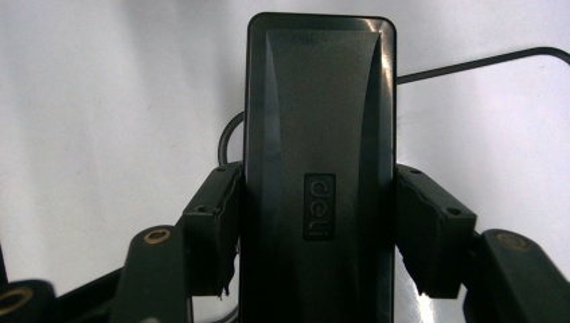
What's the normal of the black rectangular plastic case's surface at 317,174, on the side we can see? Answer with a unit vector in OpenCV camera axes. x=-0.03, y=-0.06, z=-1.00
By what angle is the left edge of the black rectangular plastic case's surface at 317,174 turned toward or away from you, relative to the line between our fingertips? 2 degrees away
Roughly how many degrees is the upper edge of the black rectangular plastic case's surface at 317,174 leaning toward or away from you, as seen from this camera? 1 degree away
